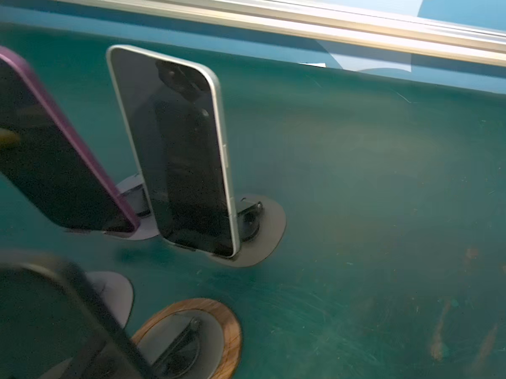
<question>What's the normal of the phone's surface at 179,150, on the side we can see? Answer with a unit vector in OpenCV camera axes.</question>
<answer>x=-0.52, y=0.43, z=-0.74</answer>
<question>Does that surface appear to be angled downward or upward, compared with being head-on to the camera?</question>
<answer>downward</answer>
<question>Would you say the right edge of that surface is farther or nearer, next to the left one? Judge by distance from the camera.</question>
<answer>nearer</answer>
